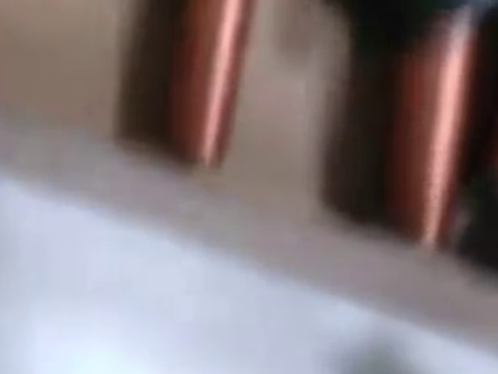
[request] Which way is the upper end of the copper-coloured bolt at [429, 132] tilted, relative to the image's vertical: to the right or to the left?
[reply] Right
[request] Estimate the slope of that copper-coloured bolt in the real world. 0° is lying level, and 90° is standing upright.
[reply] 9 degrees
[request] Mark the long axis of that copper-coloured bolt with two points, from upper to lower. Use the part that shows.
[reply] [446, 10] and [412, 246]
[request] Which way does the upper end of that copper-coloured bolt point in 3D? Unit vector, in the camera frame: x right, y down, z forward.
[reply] x=0.05, y=-1.00, z=-0.04
